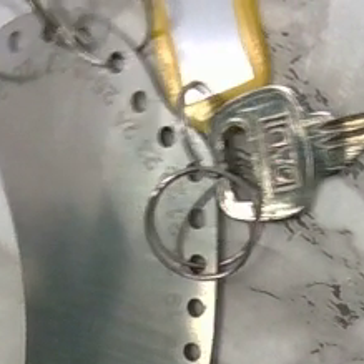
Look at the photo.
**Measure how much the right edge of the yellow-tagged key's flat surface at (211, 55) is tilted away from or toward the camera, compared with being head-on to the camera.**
toward the camera by 24 degrees

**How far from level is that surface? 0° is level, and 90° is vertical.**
1 degree

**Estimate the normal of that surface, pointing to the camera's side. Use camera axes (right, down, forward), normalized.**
x=-0.43, y=-0.05, z=-0.90

